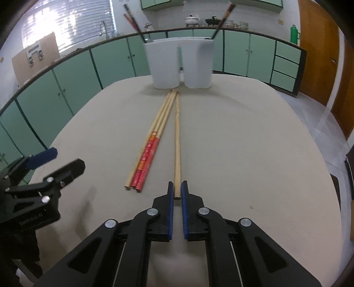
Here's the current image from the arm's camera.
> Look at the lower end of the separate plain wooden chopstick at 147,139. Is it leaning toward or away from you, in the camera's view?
Toward me
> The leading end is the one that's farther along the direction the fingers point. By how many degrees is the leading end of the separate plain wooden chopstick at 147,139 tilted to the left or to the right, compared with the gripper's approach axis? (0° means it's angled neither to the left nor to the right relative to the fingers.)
To the right by 13°
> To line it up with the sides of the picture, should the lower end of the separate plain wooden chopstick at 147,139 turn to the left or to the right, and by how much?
Turn it to the right by 25°
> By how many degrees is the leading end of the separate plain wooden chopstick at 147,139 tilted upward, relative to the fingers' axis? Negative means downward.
35
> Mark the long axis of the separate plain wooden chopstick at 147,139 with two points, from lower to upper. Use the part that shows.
126,189 and 171,90
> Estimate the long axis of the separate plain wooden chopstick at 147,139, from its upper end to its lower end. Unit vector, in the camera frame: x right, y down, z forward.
(-0.19, 0.72, -0.66)
